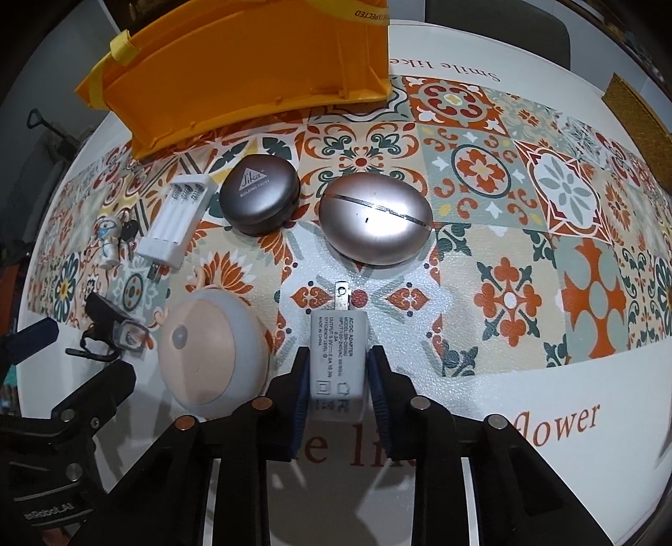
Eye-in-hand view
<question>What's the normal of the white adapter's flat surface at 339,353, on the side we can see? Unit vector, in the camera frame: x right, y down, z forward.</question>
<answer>(-0.04, -0.24, -0.97)</answer>
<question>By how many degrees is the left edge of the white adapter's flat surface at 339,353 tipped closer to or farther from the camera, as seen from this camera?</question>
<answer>farther by 1°</answer>
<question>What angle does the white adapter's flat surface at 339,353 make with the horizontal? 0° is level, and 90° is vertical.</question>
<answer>8°</answer>
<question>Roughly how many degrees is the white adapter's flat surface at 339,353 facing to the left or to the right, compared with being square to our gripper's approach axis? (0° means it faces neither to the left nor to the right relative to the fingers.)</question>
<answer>left by 2°</answer>
